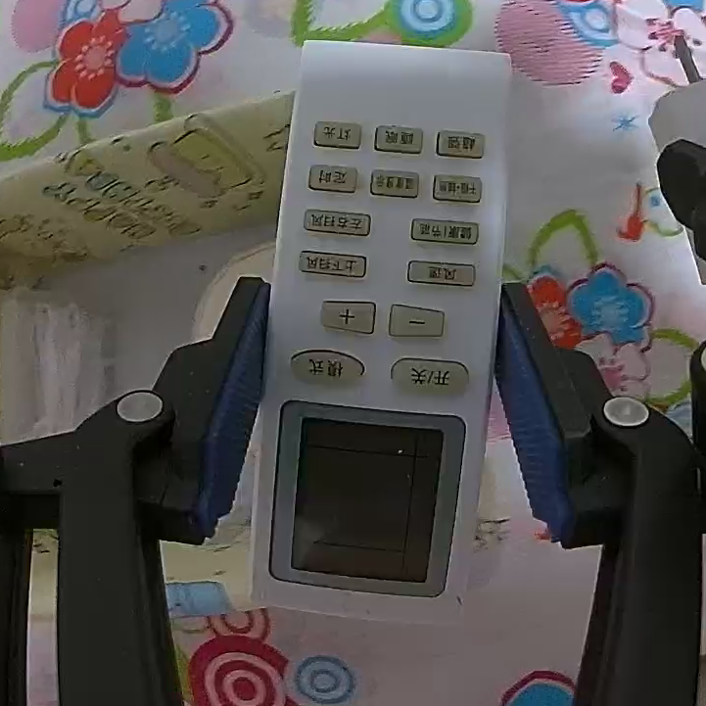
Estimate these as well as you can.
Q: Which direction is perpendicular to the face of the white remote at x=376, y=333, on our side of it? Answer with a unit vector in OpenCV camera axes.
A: x=-0.10, y=0.09, z=-0.99
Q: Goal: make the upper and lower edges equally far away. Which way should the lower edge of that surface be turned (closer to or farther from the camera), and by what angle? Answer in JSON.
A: {"turn": "closer", "degrees": 3}
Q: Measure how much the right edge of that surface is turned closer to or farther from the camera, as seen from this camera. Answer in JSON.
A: {"direction": "closer", "degrees": 4}
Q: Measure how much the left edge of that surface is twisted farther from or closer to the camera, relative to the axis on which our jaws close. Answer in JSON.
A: {"direction": "farther", "degrees": 5}
